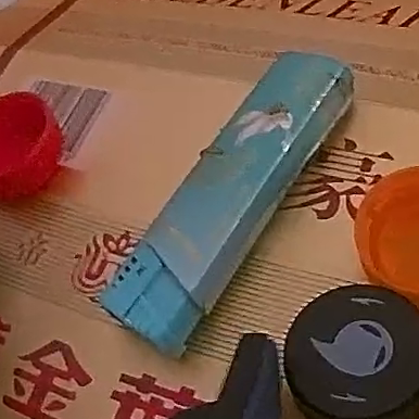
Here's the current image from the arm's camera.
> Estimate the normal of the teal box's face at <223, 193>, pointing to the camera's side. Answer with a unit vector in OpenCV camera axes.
x=-0.29, y=-0.53, z=-0.80
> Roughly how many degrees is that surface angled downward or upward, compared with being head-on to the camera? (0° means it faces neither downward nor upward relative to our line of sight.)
Up by 35 deg
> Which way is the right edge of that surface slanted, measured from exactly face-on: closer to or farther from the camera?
Closer
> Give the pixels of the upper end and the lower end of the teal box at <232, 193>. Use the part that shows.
<330, 54> and <137, 335>
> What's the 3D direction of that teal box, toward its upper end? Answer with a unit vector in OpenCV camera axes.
x=0.54, y=-0.78, z=0.32
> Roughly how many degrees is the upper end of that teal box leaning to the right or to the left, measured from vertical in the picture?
Right by 35 deg
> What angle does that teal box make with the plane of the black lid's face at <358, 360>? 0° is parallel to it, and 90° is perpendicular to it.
1 deg
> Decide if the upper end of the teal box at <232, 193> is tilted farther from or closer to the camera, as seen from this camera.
Farther
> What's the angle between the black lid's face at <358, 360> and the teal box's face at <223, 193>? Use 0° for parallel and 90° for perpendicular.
0 deg
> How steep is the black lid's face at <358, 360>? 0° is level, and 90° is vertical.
5 deg
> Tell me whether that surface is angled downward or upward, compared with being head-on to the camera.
Up
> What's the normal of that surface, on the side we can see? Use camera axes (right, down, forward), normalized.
x=-0.30, y=-0.52, z=-0.80
